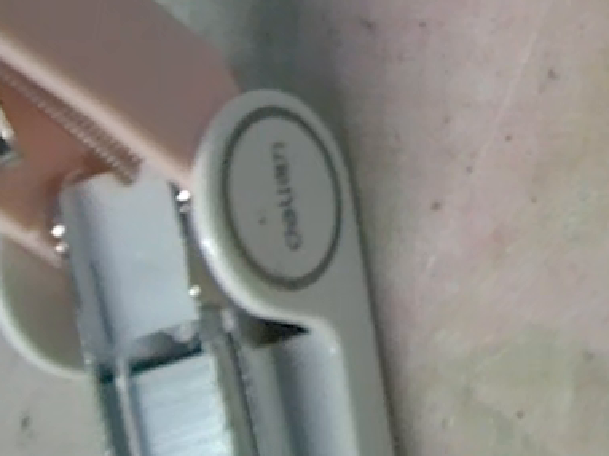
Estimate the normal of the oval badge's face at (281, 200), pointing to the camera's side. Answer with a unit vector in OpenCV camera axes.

(0.75, -0.20, -0.63)

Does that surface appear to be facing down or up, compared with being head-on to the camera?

up

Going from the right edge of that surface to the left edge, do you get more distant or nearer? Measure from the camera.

nearer

